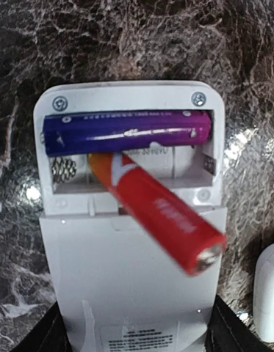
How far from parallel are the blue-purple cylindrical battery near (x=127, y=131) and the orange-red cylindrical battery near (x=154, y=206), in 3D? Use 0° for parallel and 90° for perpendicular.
67 degrees.

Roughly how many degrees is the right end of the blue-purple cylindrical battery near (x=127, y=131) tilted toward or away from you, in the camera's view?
5 degrees away from me.

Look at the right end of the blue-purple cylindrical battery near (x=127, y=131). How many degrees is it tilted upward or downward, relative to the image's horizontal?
4 degrees upward.

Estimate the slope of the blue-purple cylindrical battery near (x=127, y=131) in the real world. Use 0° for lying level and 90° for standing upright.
3 degrees.

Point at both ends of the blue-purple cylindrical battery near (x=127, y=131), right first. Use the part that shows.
(x=211, y=127) and (x=43, y=138)

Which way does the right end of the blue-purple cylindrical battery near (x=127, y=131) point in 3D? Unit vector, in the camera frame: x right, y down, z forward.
x=0.99, y=-0.08, z=0.11

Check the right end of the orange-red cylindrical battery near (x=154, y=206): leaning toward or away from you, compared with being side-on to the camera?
Toward me.

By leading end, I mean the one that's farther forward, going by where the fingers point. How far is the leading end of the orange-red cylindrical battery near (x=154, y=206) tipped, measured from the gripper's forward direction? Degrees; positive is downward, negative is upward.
-8

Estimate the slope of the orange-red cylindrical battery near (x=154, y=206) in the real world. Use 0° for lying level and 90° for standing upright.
59 degrees.

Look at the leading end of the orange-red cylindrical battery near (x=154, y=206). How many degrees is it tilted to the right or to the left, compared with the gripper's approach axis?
30 degrees to the left.

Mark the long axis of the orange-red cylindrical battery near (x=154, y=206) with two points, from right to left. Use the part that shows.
(x=213, y=263) and (x=95, y=149)

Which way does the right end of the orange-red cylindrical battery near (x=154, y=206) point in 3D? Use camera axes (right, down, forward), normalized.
x=0.51, y=0.45, z=-0.74

